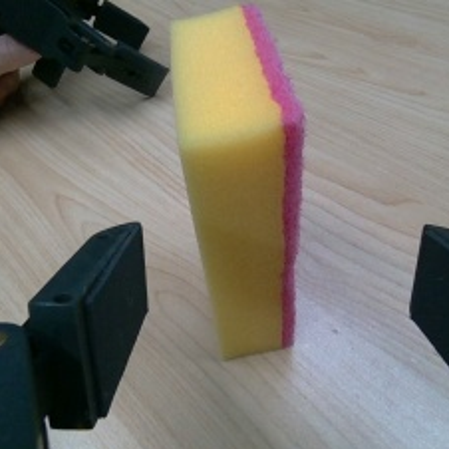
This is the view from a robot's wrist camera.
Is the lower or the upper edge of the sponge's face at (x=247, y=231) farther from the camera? the lower edge
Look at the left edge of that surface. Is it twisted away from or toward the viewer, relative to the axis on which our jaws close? toward the viewer
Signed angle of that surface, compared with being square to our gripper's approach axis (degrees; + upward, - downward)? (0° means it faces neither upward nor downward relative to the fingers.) -31
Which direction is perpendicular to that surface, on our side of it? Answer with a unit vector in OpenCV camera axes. [0.12, 0.72, -0.68]
